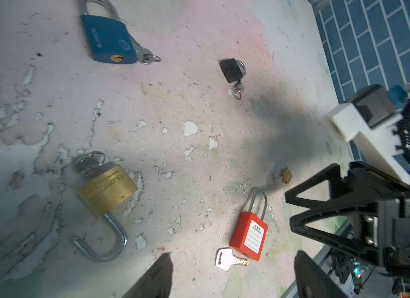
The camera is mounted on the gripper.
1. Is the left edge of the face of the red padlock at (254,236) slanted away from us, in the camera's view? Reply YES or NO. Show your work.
Normal (right, down, forward): (0.49, -0.26, -0.83)
Result: NO
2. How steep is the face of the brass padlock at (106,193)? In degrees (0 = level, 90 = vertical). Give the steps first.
Normal (right, down, forward): (0.49, -0.26, -0.83)
Up: (0.49, -0.26, -0.83)
Result: 0 degrees
